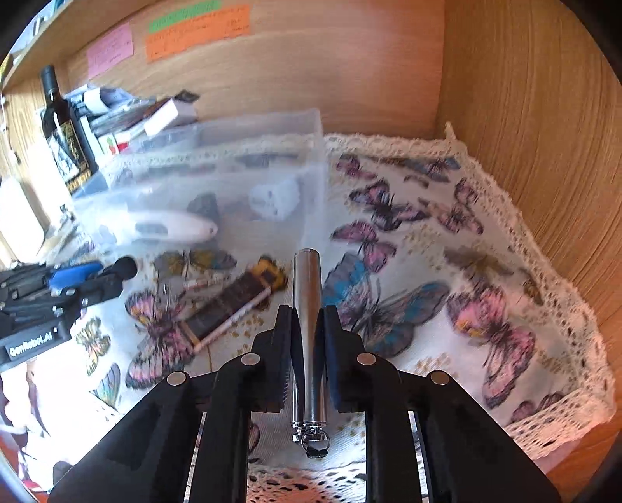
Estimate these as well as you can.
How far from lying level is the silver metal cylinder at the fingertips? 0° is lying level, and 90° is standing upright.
0°.
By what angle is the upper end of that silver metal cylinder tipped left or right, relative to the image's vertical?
Left by 2°.
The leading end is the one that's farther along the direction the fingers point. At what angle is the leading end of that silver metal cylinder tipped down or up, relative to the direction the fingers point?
Up by 33°.
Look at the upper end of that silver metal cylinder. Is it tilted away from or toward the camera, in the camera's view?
Away from the camera.
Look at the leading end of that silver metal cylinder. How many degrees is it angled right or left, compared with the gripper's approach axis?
Left by 1°.
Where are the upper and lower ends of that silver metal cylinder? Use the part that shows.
(306, 249) and (311, 449)
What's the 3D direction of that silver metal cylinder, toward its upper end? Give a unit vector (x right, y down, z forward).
(-0.03, -0.73, 0.69)
